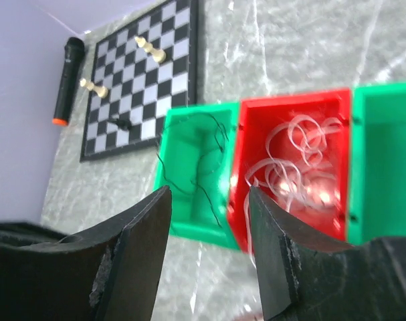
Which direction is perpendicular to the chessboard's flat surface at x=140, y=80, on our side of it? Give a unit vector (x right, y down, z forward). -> (-0.57, -0.22, -0.79)
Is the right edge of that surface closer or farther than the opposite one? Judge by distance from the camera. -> Closer
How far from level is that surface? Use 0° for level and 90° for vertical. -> 0 degrees
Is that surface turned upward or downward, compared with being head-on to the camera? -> Upward
